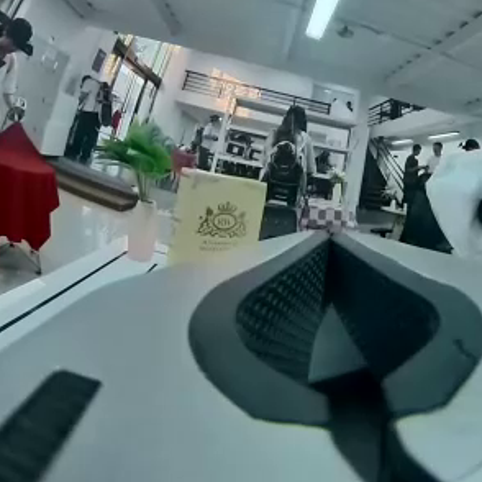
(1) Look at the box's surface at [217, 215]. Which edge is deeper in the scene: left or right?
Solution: the right edge
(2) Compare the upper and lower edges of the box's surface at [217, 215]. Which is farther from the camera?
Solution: the lower edge
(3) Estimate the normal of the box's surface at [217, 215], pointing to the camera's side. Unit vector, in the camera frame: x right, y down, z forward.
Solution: [0.36, 0.34, -0.87]
